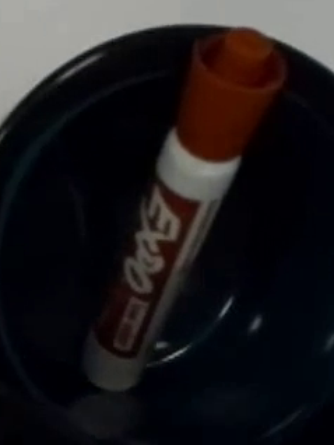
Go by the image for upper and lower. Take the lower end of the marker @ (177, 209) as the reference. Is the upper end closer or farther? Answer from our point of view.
Closer.
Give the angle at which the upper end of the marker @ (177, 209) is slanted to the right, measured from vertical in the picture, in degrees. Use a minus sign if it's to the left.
22
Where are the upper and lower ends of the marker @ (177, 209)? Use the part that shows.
(250, 29) and (104, 389)
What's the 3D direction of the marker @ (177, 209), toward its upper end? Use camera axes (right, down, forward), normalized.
[0.27, -0.67, -0.70]
